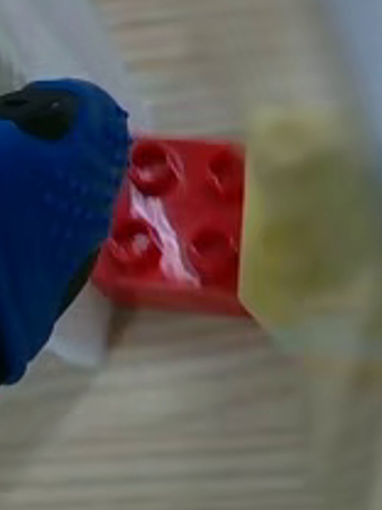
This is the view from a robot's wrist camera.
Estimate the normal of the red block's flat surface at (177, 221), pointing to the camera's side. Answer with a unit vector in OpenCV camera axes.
[-0.30, -0.16, -0.94]

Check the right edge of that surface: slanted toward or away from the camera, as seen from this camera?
toward

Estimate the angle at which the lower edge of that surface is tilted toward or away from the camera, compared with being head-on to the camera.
11 degrees toward

